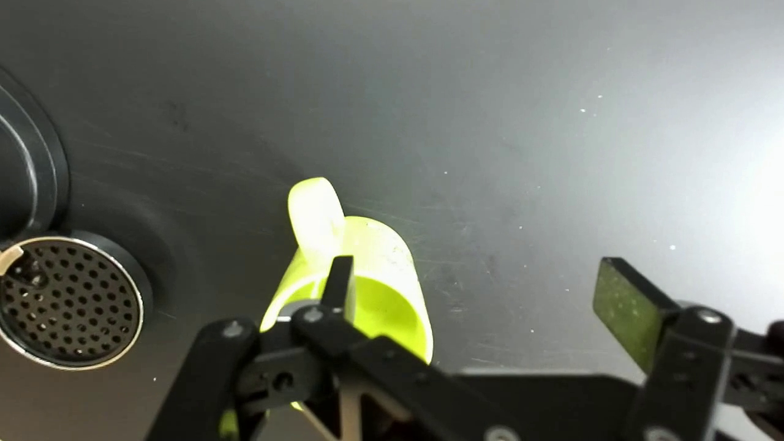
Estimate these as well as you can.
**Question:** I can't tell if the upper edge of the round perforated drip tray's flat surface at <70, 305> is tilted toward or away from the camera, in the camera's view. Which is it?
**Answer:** Toward

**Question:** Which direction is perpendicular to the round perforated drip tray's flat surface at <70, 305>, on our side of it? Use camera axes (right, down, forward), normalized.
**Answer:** (0.02, 0.30, -0.95)

